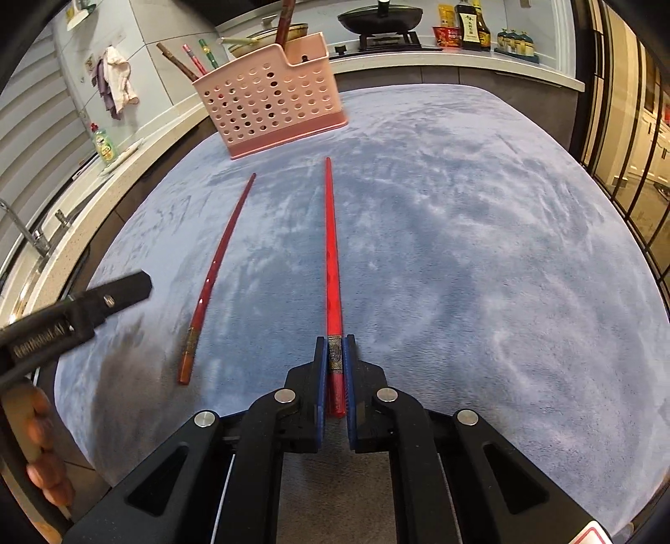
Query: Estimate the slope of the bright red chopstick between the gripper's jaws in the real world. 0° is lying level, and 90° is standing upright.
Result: 2 degrees
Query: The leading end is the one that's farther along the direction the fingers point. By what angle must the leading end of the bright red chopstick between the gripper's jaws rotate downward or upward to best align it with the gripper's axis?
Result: turn it downward by 36 degrees
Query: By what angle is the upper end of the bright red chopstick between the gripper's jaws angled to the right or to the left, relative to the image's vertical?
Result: to the left by 2 degrees
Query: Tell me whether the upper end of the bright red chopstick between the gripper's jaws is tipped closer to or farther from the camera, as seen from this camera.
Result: farther from the camera
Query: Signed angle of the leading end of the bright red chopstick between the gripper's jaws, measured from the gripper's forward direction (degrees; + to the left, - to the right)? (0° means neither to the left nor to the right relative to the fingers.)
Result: 3
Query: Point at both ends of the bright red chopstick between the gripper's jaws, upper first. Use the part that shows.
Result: (327,157) and (338,418)
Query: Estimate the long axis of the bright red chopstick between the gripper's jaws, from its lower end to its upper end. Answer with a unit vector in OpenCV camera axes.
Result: [-0.04, -0.75, 0.66]
